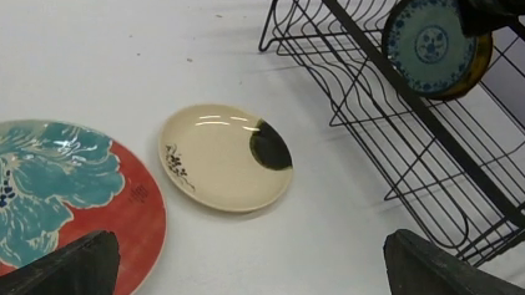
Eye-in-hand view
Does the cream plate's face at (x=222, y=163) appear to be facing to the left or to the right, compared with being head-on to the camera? to the right
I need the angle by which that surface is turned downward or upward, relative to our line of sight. upward by 39 deg
